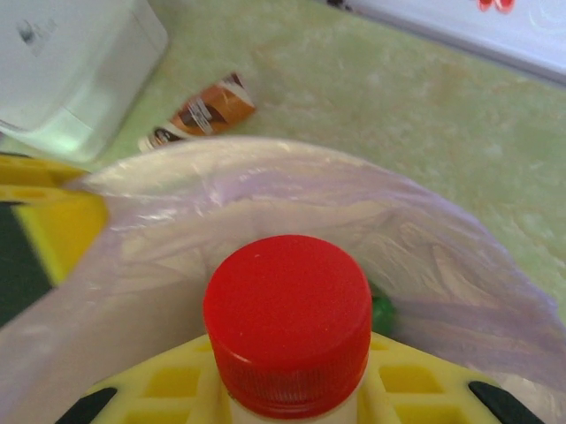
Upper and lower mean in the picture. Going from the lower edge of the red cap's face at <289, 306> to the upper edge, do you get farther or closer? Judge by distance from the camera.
farther
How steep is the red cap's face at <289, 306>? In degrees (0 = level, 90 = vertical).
37 degrees
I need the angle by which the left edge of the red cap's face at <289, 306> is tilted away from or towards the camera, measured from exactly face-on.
away by 4 degrees
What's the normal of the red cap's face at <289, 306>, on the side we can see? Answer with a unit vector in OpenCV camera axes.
(-0.07, -0.79, -0.61)
